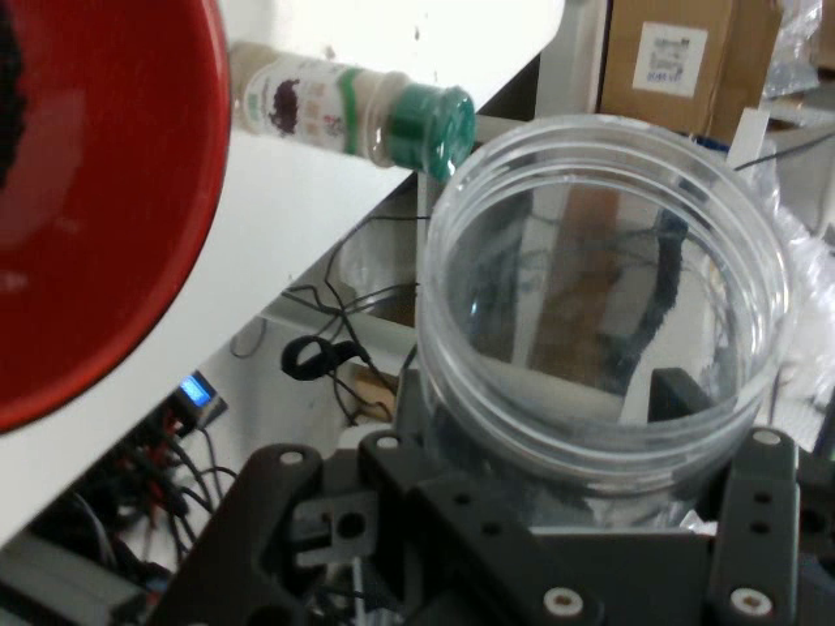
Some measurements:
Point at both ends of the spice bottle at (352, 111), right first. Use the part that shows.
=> (473, 142) and (226, 77)
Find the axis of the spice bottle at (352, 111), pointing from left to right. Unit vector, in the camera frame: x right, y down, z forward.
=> x=0.89, y=0.31, z=-0.34
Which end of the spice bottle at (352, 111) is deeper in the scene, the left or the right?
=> Left.
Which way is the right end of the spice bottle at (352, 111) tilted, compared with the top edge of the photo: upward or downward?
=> Down.
